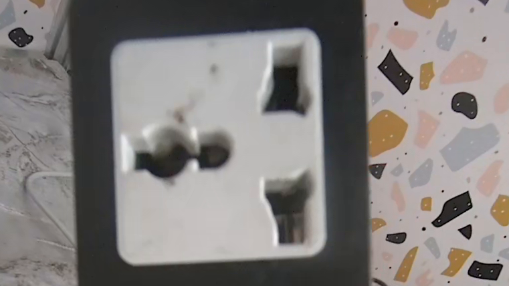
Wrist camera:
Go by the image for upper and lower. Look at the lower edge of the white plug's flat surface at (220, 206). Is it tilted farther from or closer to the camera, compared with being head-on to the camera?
Closer to the camera
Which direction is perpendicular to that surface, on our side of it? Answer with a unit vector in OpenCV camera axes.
[0.01, -0.39, -0.92]
